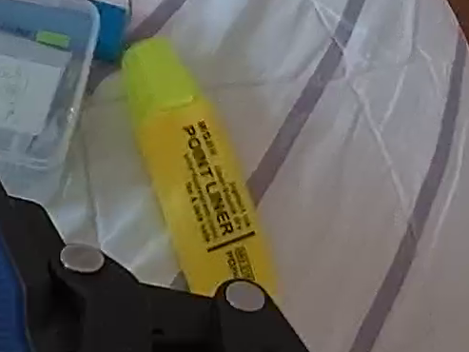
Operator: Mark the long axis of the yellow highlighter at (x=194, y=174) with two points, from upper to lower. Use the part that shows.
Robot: (x=136, y=42) and (x=241, y=309)
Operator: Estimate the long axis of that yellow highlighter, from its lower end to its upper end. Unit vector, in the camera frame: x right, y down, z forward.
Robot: [-0.42, -0.85, 0.33]
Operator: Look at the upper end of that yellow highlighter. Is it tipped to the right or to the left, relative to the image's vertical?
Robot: left
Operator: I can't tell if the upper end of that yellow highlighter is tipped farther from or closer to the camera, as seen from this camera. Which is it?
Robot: farther
